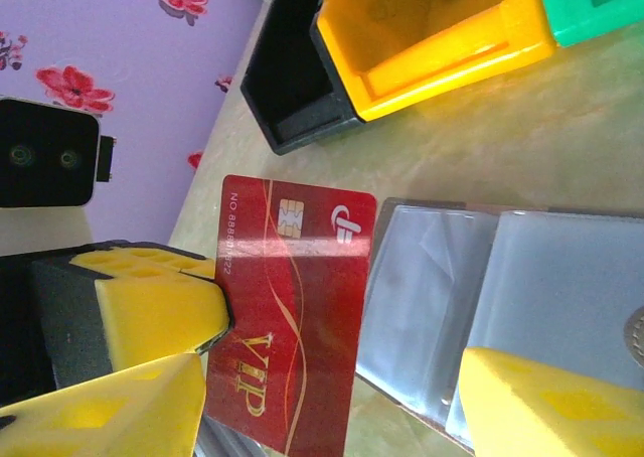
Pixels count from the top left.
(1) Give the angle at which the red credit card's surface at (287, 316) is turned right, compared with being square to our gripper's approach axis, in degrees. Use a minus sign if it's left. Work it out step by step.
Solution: Normal (right, down, forward): x=-0.47, y=0.08, z=-0.88
Fingers: x=0.01, y=-0.45, z=0.89
Result: -29
